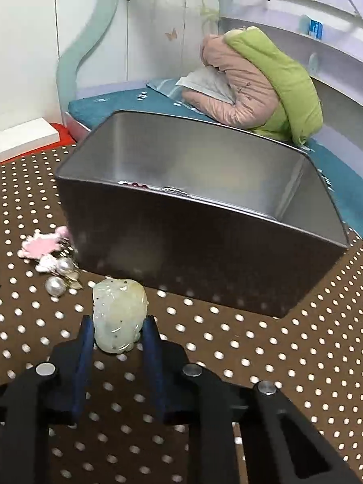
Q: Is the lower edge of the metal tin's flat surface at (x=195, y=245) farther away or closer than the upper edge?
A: farther away
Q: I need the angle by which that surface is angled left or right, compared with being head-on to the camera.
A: left by 9°
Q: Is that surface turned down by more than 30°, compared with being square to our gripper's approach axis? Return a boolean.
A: true
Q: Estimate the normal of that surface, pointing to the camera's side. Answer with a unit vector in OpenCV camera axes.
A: x=-0.15, y=0.71, z=-0.69
